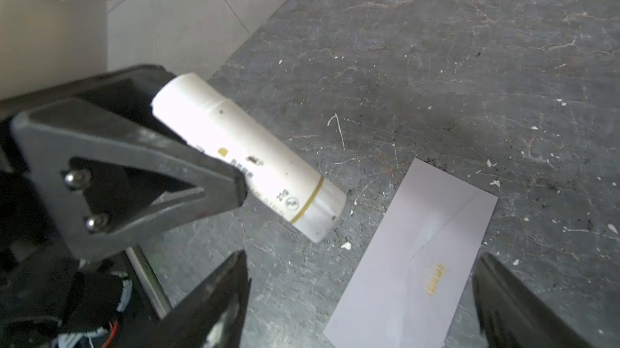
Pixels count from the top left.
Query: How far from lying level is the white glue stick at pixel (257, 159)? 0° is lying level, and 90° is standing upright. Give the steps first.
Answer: Ends: left (167, 82); right (335, 225)
Axis, right to left (right, down, forward): (-0.76, -0.63, -0.15)
Up: (-0.42, -0.38, -0.82)
Result: 43 degrees
